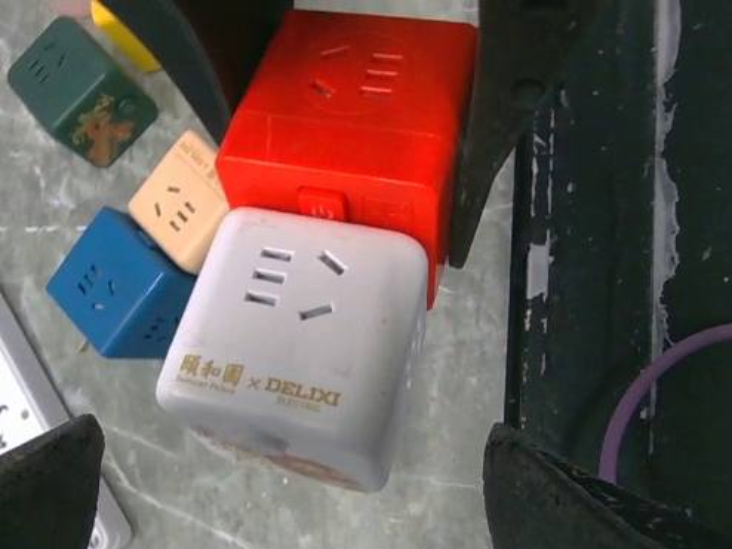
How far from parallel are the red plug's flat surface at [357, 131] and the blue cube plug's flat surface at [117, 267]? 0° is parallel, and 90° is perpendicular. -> 26 deg
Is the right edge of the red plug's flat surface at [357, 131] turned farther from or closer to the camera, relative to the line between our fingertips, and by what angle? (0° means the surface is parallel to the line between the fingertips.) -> 7 deg closer
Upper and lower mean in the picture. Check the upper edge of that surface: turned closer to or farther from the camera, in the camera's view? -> farther
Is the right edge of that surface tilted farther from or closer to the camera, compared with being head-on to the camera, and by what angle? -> 6 deg closer
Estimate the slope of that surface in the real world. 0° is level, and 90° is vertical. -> 19 deg
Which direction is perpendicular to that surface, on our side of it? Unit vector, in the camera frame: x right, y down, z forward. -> [-0.06, -0.52, -0.85]
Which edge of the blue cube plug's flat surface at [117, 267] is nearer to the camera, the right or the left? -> right
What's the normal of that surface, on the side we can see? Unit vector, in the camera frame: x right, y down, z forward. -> [-0.27, -0.15, -0.95]
